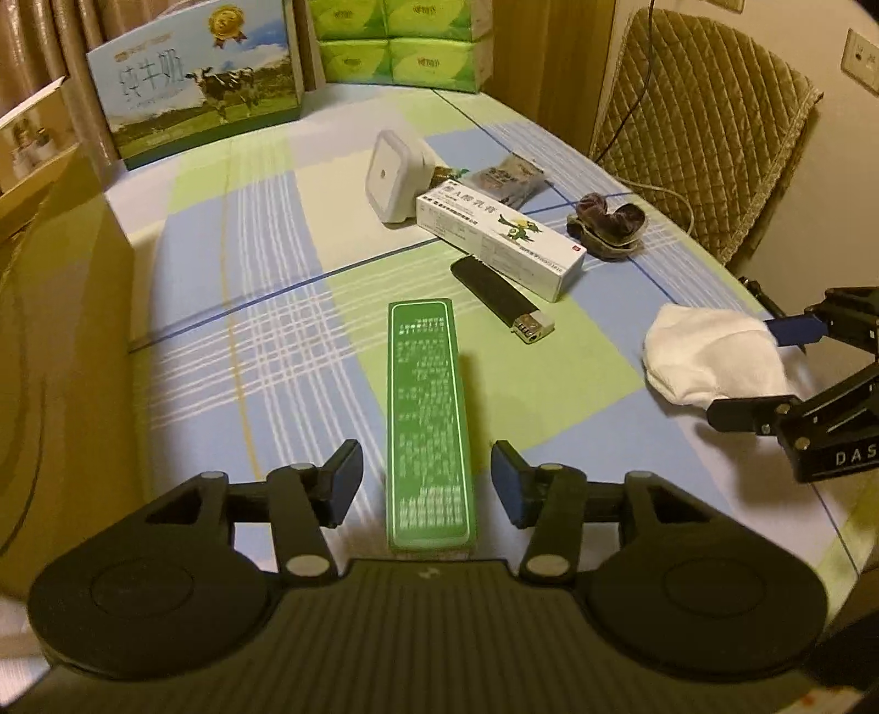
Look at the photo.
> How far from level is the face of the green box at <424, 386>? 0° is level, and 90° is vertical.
2 deg
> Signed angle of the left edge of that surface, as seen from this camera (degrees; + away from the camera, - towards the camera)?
4
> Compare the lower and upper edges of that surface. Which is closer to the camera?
The lower edge
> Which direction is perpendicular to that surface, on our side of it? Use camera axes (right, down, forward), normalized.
x=-0.03, y=-0.59, z=-0.81
